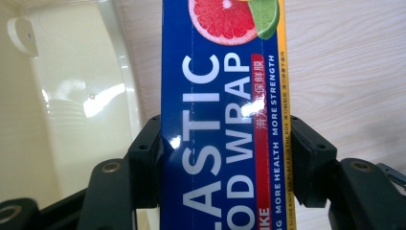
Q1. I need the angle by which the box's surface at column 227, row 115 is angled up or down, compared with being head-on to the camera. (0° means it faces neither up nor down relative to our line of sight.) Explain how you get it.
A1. Normal (right, down, forward): (0.03, -0.13, -0.99)
Result: 7 degrees up

